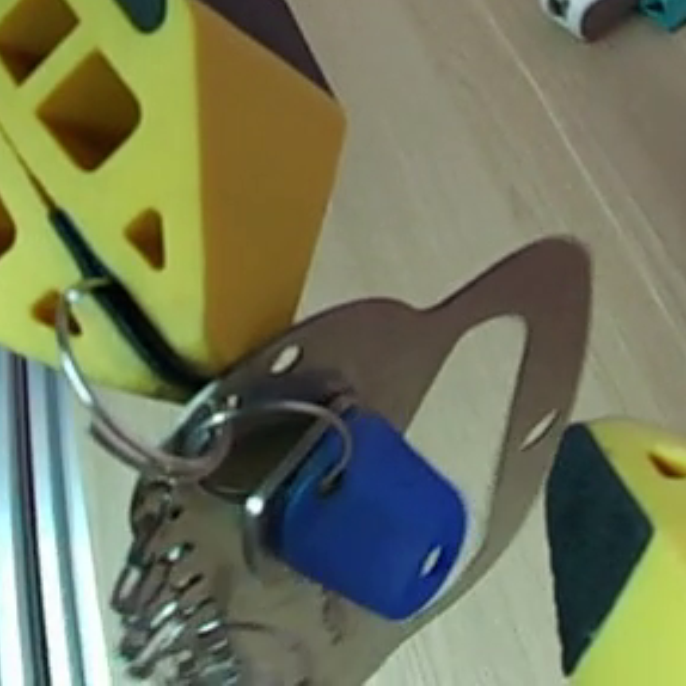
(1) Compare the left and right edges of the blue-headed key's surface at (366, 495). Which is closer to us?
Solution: The left edge
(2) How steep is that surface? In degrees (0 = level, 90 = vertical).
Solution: 71 deg
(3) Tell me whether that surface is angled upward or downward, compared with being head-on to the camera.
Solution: Downward
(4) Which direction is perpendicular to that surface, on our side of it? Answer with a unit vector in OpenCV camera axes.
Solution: [0.63, 0.33, -0.70]
